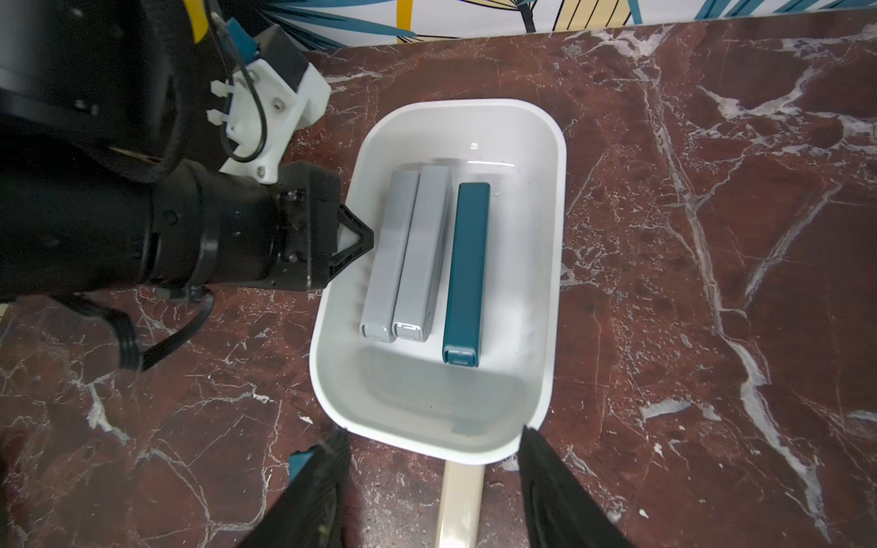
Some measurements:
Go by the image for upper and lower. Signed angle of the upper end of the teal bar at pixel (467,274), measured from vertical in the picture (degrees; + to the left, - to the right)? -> -5
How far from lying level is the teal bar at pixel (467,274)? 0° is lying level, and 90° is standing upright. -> 1 degree
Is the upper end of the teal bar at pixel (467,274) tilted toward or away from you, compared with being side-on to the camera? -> Away
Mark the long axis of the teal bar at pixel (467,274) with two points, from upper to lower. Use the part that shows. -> (475,182) and (459,365)
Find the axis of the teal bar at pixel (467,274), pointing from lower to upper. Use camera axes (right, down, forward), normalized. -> [0.12, -0.95, 0.28]
